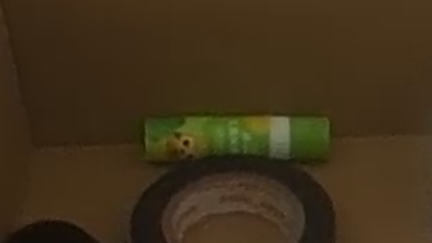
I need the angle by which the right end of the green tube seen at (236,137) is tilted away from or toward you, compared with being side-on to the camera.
2 degrees toward me
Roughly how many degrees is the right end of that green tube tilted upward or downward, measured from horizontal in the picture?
0 degrees
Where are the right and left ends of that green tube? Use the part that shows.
(330,138) and (142,137)
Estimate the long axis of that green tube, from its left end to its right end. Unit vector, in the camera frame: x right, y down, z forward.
(1.00, 0.01, -0.05)
